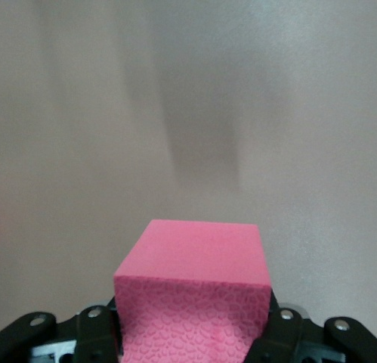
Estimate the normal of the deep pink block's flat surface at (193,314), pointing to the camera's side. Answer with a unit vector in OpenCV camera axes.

x=-0.15, y=0.20, z=-0.97

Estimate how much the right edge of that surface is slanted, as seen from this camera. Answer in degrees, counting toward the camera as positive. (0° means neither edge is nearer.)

9

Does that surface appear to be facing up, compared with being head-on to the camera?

No.

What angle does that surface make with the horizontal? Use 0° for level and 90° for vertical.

7 degrees.

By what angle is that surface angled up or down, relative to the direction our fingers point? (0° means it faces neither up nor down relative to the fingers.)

7 degrees down.

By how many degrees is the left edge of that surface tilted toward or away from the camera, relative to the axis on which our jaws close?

3 degrees away.

